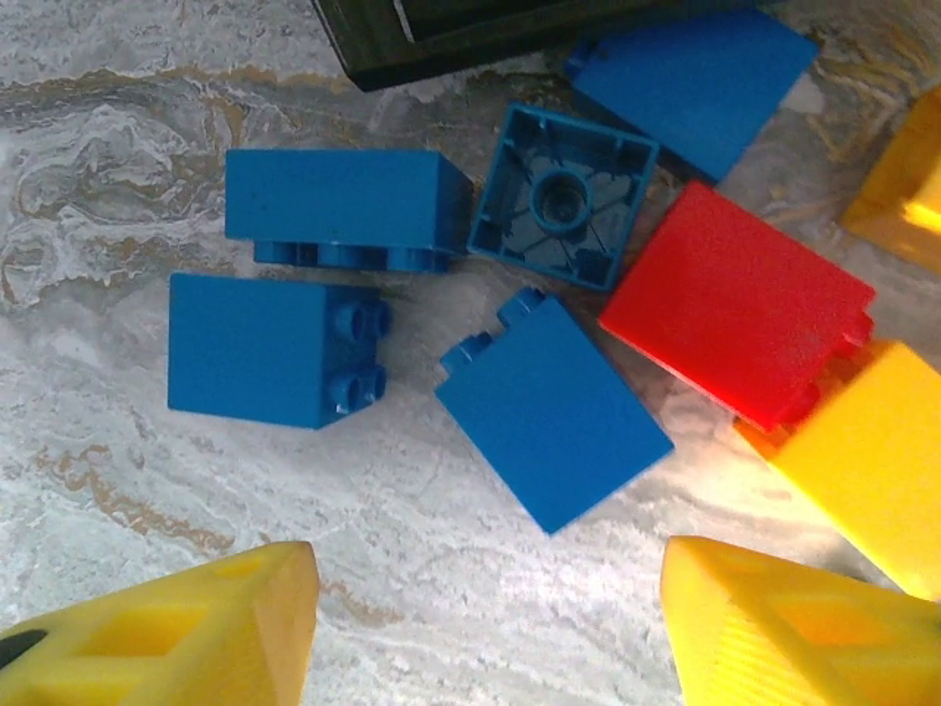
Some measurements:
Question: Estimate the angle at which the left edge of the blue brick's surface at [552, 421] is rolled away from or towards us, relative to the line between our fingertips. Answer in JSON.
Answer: {"direction": "away", "degrees": 14}

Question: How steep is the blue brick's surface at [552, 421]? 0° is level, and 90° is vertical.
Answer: 3 deg

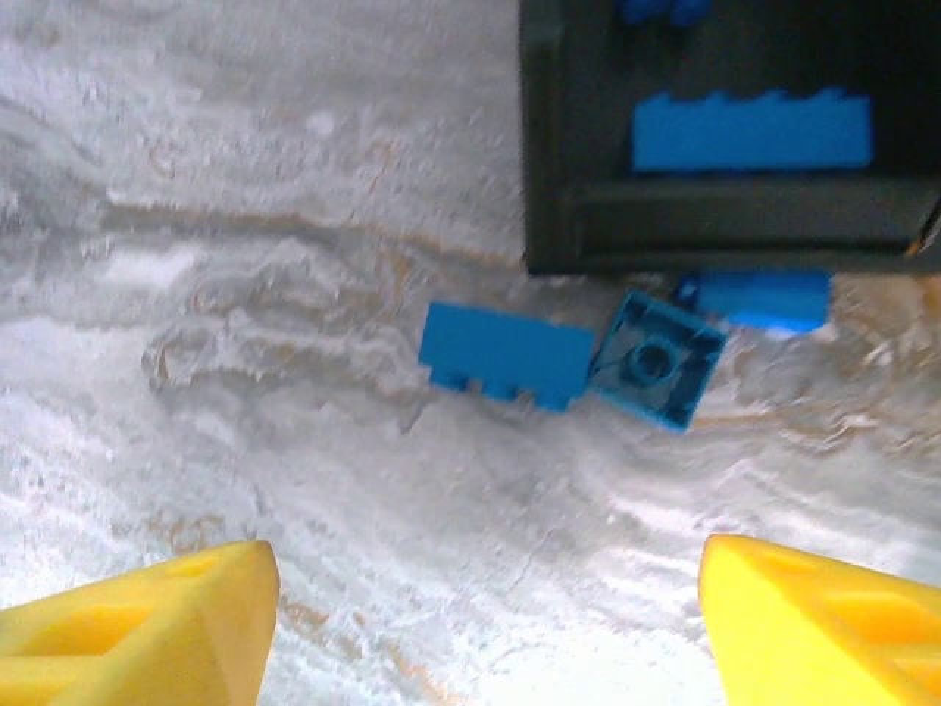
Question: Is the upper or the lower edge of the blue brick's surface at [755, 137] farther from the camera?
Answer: the upper edge

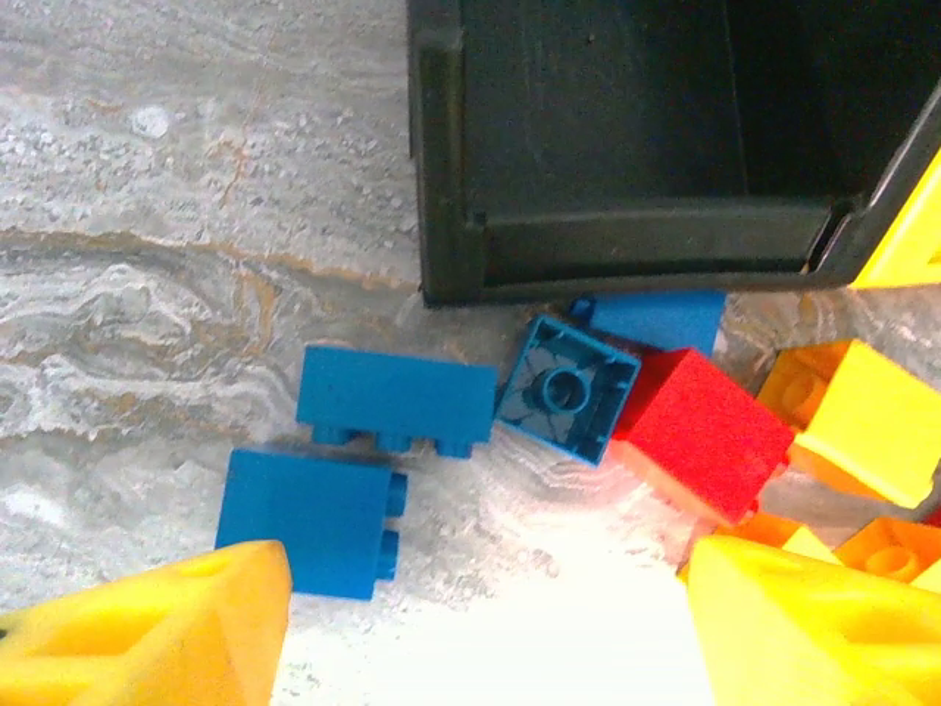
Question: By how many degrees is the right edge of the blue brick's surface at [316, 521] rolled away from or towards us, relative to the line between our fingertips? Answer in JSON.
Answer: {"direction": "away", "degrees": 7}

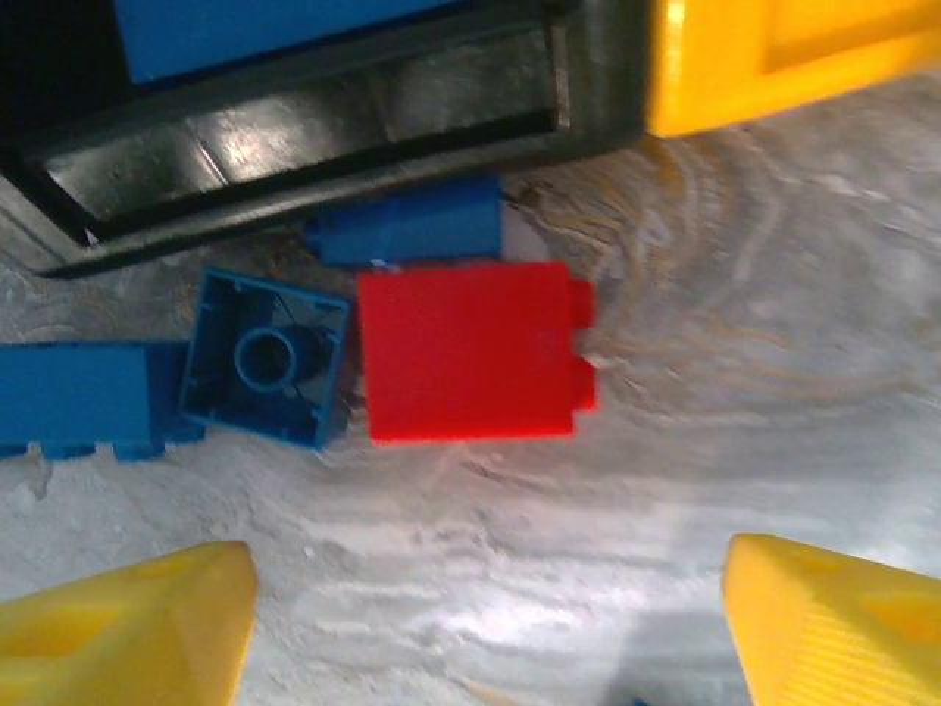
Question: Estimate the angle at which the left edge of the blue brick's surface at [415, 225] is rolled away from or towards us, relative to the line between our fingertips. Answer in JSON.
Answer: {"direction": "away", "degrees": 3}

